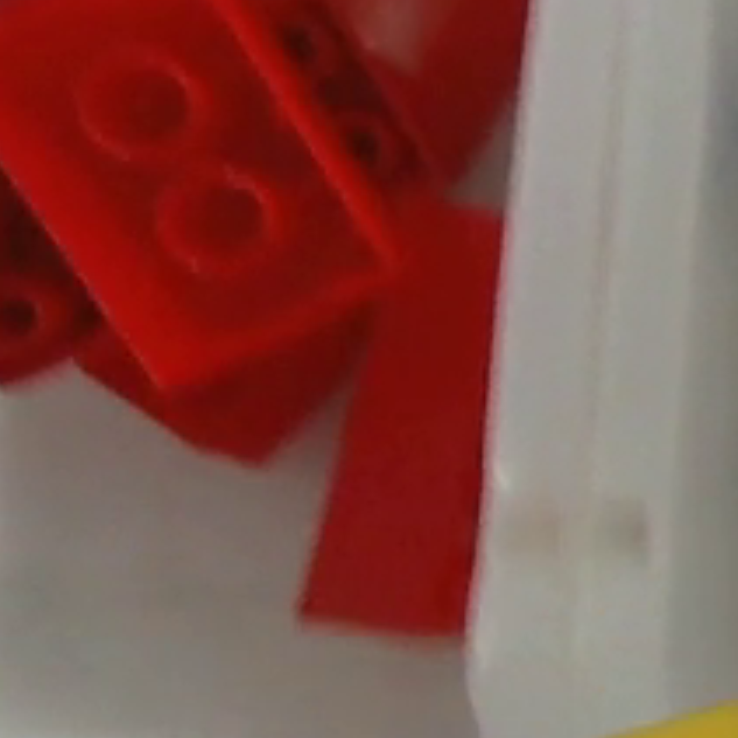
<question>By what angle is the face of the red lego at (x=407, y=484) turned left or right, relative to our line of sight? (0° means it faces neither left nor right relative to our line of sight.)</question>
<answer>19 degrees left</answer>
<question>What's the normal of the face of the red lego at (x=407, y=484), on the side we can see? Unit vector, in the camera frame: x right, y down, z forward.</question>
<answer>[-0.34, -0.15, -0.93]</answer>
